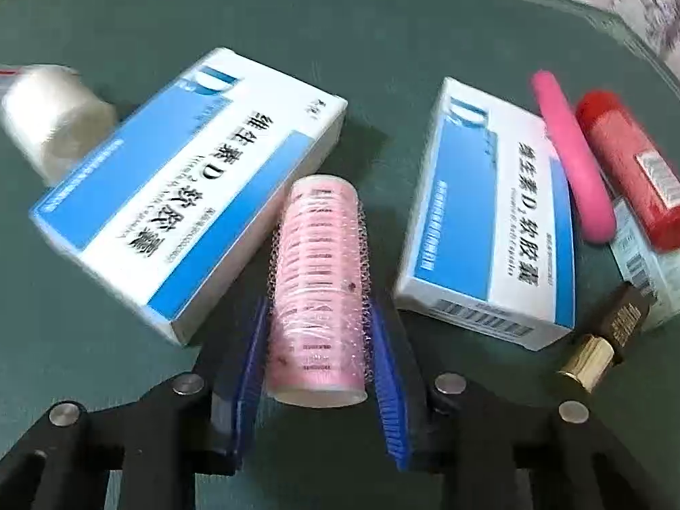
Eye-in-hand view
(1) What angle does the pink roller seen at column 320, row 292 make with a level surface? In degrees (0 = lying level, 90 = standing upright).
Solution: 1 degree.
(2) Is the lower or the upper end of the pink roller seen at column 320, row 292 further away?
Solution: Upper.
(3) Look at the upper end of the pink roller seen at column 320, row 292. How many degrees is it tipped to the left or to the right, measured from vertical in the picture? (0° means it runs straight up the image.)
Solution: Right by 2 degrees.
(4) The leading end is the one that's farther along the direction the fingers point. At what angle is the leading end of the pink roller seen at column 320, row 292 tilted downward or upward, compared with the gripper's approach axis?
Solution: Up by 38 degrees.
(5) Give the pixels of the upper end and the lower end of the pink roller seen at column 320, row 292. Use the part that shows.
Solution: column 324, row 175 and column 316, row 408
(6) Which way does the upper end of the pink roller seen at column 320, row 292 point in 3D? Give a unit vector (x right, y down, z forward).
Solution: x=0.00, y=-0.87, z=0.49
